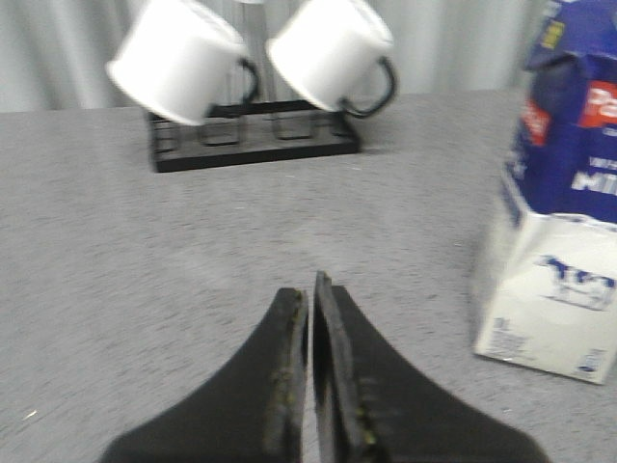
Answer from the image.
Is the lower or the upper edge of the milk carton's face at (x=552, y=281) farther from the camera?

lower

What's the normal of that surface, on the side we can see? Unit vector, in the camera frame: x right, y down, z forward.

x=-0.29, y=0.59, z=-0.76

